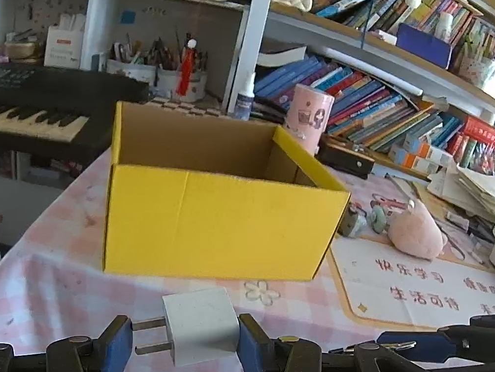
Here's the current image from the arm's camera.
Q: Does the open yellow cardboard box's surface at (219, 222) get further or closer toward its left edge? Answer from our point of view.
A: closer
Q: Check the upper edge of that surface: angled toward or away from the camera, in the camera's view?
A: toward
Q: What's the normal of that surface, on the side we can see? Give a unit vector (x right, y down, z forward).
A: [0.27, 0.47, -0.84]
